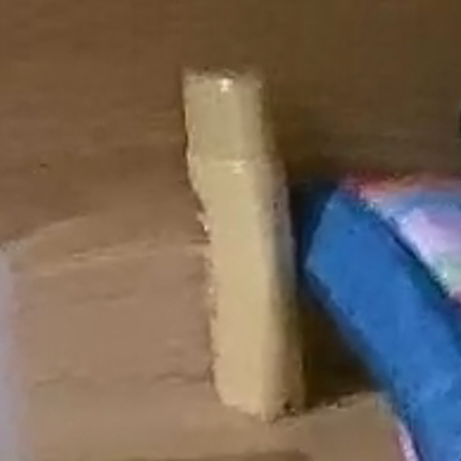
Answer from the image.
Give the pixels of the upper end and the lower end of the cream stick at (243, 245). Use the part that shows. (218, 68) and (261, 424)
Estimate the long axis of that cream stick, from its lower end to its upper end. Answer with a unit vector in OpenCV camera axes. [-0.08, -0.96, -0.27]
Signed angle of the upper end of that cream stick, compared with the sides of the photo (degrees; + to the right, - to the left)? -7
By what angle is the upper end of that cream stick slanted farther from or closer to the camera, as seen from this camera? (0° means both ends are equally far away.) Closer to the camera by 17°
